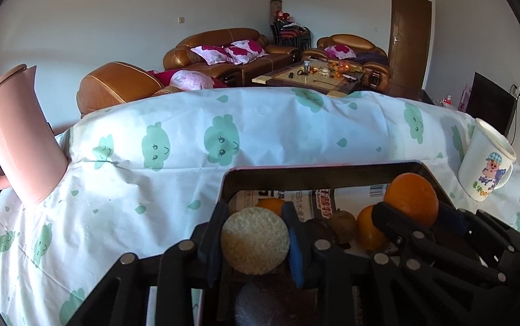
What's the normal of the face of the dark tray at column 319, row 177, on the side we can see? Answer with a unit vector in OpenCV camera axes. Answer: (0.02, 0.72, -0.70)
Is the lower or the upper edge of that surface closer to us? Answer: the upper edge
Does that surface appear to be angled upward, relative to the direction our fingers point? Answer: nope
